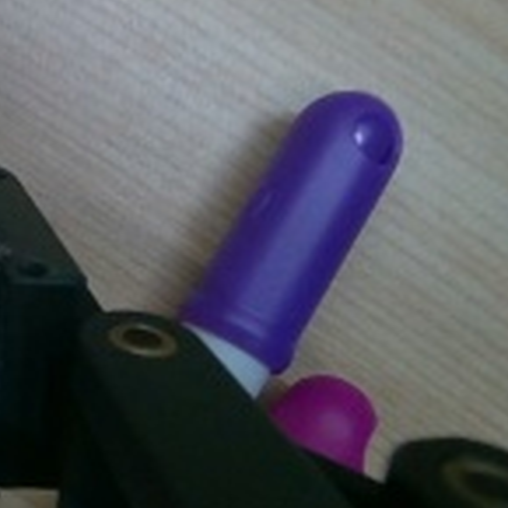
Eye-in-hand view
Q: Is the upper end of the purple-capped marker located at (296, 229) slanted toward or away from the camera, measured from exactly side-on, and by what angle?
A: away from the camera by 18°
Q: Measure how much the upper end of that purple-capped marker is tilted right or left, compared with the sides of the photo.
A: right by 31°
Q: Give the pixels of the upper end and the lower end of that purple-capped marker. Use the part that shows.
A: (375, 97) and (223, 353)
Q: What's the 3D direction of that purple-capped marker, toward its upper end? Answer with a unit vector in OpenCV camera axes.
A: (0.46, -0.85, 0.26)
